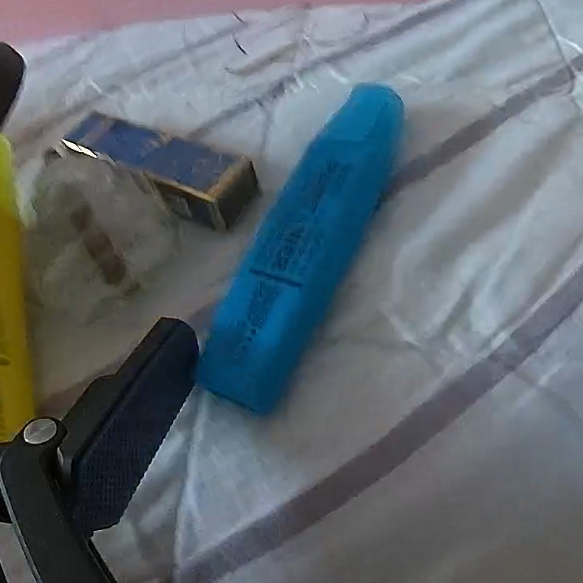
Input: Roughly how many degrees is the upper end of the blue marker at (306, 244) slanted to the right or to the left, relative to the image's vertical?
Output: To the right by 28 degrees.
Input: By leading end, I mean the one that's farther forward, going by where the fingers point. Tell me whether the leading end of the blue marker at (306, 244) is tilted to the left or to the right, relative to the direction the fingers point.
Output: To the right.
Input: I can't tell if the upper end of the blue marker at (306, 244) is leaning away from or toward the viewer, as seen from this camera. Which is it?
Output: Away from the viewer.
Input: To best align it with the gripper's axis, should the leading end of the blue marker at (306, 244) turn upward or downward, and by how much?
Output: Turn it downward by 37 degrees.
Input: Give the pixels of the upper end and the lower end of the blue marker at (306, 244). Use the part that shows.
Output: (393, 89) and (224, 401)
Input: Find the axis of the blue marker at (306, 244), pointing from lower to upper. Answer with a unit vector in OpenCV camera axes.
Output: x=0.44, y=-0.84, z=0.32
